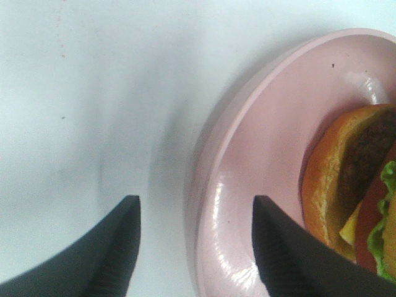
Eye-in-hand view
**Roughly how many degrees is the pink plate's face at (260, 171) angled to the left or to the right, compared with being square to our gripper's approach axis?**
27° right

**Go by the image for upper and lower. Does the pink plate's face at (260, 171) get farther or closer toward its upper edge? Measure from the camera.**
Closer

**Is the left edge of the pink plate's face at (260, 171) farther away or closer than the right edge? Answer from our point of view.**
Closer

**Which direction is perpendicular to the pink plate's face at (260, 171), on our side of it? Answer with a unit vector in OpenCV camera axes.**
[0.47, 0.21, -0.86]

